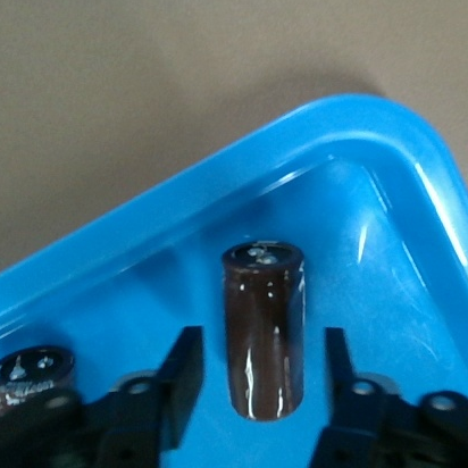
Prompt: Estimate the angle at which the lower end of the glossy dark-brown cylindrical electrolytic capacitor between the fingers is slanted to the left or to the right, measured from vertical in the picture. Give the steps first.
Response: Ends: lower 267,420; upper 261,242
Result: 2° to the right

